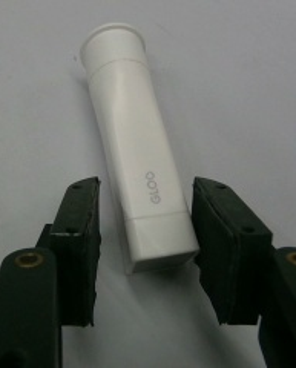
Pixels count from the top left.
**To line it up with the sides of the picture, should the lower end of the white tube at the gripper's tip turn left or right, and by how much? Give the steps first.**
Ends: lower (x=170, y=265); upper (x=102, y=26)
Result: turn it 16 degrees left

